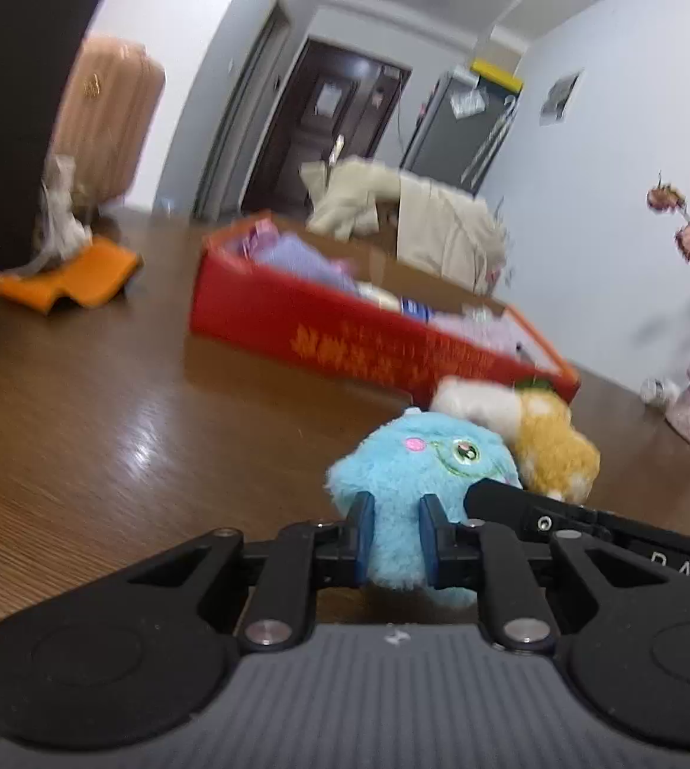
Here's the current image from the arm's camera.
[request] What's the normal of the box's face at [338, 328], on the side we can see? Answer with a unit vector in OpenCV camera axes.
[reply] x=-0.07, y=0.50, z=-0.86
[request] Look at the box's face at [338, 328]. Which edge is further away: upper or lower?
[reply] lower
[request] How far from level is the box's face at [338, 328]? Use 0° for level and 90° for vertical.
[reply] 88°
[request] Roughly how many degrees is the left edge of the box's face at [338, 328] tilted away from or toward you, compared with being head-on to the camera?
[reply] away by 5°
